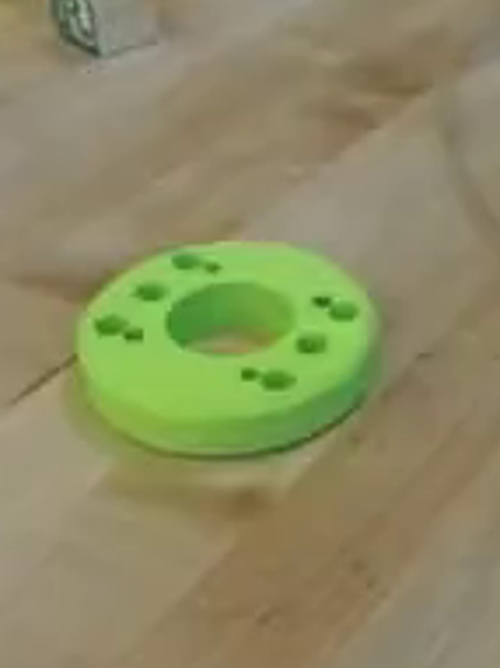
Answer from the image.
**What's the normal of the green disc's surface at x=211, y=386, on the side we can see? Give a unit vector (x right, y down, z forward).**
x=-0.07, y=-0.77, z=-0.63

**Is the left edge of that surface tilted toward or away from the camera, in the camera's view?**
Away

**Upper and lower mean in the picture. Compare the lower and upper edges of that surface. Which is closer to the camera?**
Lower

